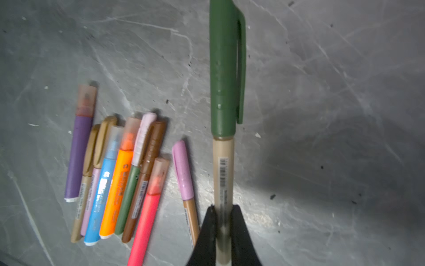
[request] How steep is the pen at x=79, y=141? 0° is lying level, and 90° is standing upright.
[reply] 2 deg
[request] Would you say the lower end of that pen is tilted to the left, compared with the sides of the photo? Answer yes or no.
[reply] yes
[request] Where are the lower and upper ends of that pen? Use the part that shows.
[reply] x=69, y=202 and x=89, y=85
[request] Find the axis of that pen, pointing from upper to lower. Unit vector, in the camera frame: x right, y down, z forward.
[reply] [-0.14, 0.99, 0.00]
